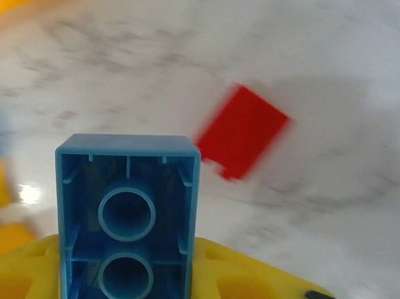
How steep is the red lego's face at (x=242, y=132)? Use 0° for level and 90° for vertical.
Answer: 0°
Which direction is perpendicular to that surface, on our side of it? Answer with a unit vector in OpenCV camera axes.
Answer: [-0.03, 0.06, -1.00]
